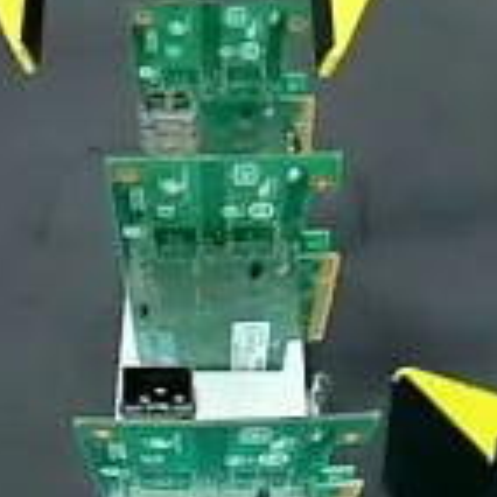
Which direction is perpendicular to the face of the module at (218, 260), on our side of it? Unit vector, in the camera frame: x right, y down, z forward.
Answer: [0.05, 0.79, -0.62]
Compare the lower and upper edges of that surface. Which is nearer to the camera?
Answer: upper
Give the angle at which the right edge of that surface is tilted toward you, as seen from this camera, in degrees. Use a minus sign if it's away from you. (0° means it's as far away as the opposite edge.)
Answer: -2
